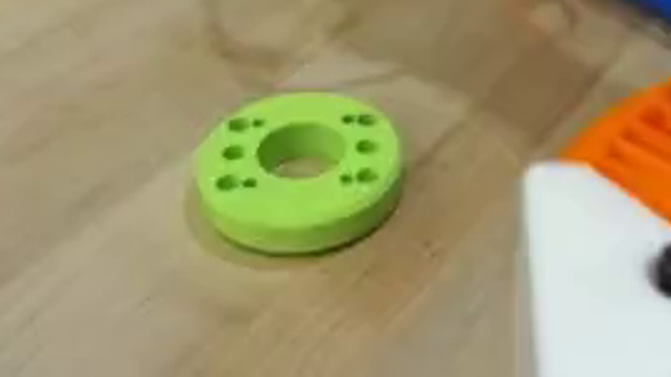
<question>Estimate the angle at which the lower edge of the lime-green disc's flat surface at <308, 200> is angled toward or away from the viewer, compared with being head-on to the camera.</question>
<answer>Toward by 45 degrees</answer>
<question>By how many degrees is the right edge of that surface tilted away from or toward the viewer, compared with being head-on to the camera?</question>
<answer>Toward by 6 degrees</answer>
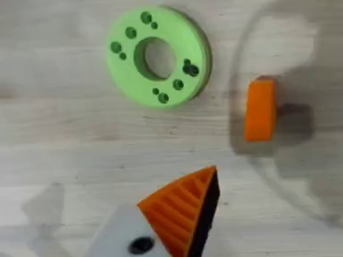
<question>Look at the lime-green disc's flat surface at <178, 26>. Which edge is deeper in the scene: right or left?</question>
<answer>Left</answer>
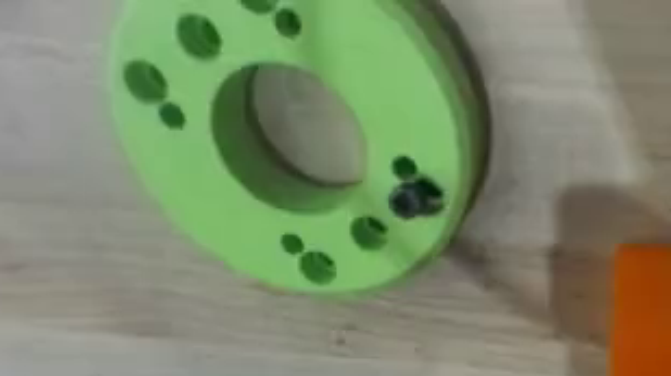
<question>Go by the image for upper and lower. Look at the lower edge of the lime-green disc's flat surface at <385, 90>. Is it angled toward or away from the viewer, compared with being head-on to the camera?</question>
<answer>Away</answer>
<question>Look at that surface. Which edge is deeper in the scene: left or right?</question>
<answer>Left</answer>
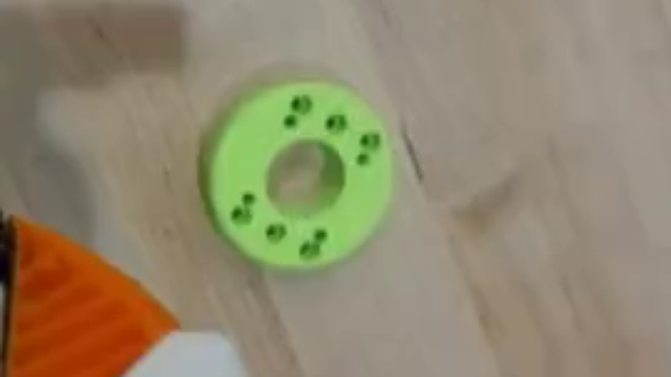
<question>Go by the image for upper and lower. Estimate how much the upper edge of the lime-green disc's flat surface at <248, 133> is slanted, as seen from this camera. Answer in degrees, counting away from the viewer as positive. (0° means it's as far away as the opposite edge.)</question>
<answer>-7</answer>
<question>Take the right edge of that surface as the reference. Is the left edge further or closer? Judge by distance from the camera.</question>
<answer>Closer</answer>
